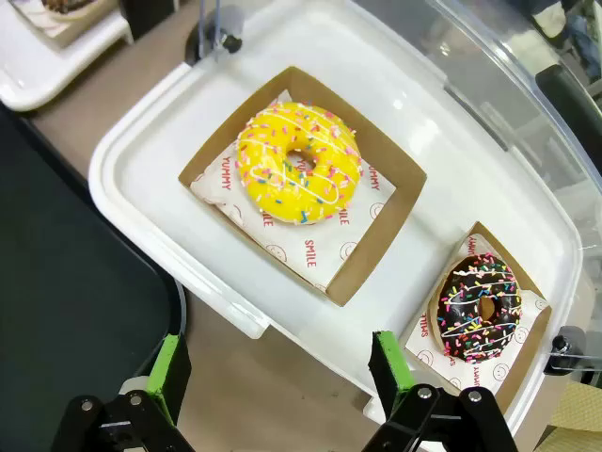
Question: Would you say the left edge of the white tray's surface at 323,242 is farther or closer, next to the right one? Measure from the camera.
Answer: Closer.

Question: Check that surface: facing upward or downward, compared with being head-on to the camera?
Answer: Up.

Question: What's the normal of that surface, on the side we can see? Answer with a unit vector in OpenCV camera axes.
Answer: (0.25, -0.19, -0.95)

